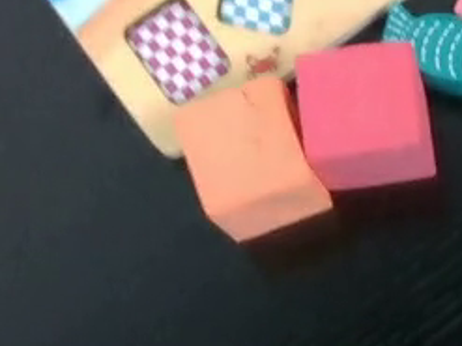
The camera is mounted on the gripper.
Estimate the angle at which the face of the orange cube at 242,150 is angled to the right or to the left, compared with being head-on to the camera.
14 deg left
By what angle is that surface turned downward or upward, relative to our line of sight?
20 deg up
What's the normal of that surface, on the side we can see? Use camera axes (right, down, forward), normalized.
(-0.23, -0.31, -0.92)
